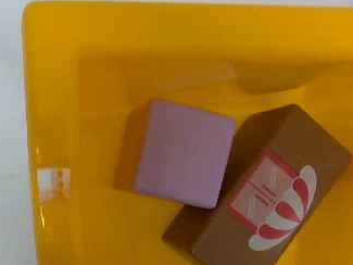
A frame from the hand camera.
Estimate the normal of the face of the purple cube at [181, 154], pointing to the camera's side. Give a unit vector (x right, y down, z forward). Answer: [0.27, -0.01, -0.96]
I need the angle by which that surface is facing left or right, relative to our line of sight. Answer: 16 deg right
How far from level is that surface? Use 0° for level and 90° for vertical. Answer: 25 deg
